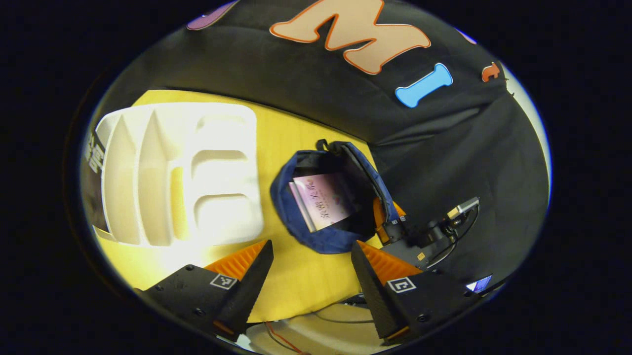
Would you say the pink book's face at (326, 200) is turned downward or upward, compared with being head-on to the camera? Up
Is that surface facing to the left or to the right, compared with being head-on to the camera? Right
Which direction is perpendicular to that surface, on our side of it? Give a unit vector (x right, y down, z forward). [0.50, -0.43, -0.76]
